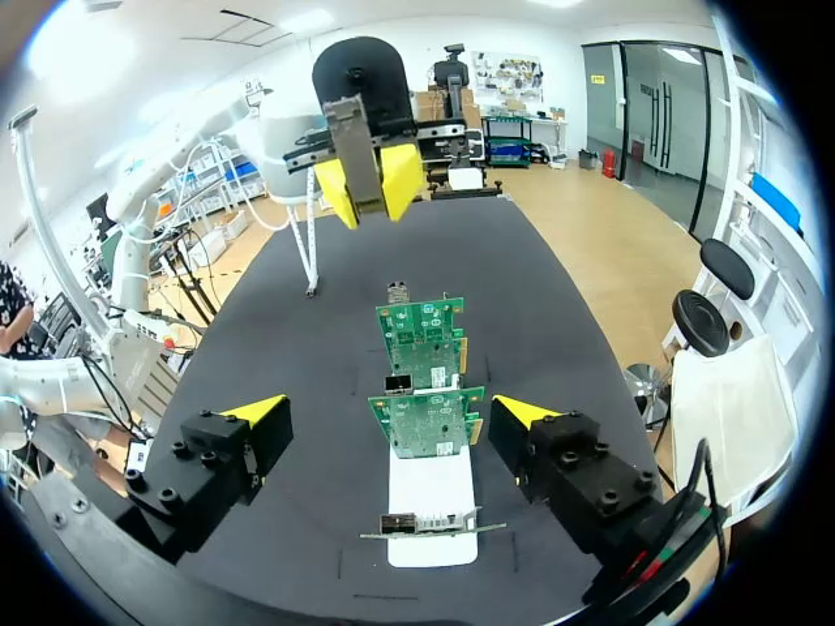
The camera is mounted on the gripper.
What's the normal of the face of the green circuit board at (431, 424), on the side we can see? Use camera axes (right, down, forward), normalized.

[0.05, 0.68, -0.73]

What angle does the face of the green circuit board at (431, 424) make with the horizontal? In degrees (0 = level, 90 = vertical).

89 degrees

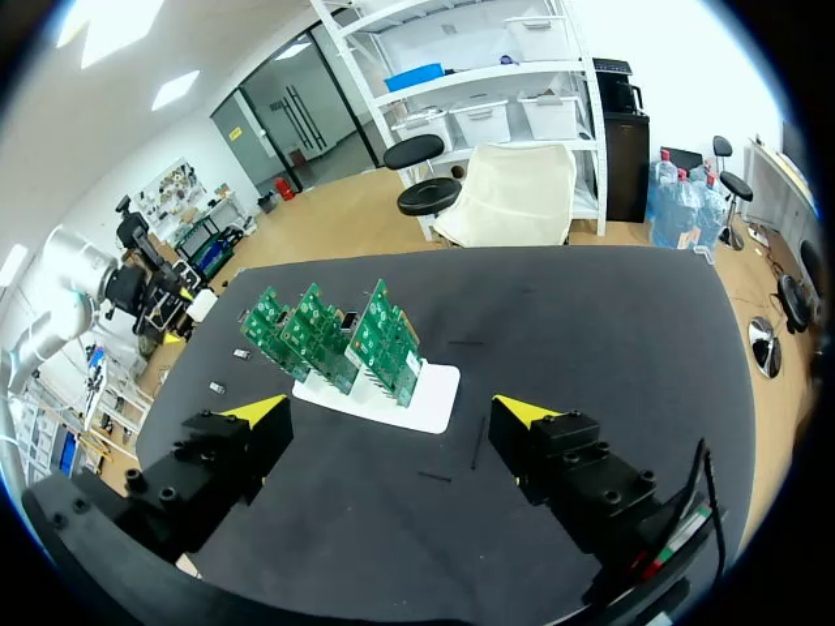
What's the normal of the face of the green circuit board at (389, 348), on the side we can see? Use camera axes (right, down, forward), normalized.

[0.90, 0.07, -0.43]

